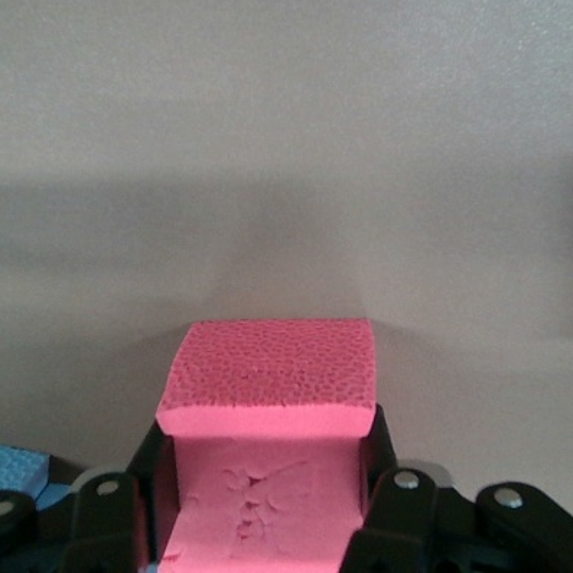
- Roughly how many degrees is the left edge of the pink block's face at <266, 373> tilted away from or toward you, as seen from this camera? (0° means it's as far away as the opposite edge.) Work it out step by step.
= Normal (right, down, forward): (-0.02, -0.95, -0.32)
Result: away by 4°
